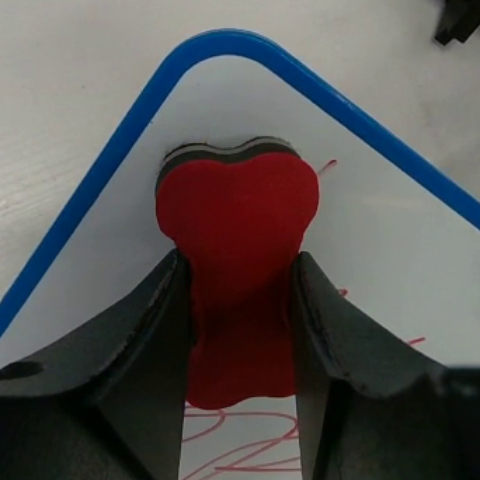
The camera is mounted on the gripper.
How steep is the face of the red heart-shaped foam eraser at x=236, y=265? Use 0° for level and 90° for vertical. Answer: 33 degrees
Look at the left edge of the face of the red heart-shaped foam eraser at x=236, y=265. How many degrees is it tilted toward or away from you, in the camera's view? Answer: toward me by 4 degrees
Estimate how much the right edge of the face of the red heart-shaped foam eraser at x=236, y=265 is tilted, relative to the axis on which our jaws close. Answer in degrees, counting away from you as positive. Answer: 7
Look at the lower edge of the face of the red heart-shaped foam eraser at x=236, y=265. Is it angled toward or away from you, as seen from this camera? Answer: away from me
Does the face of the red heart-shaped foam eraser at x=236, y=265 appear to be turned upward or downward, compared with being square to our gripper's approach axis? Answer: upward
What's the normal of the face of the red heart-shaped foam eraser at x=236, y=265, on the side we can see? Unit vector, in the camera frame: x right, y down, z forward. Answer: [0.06, 0.46, -0.89]
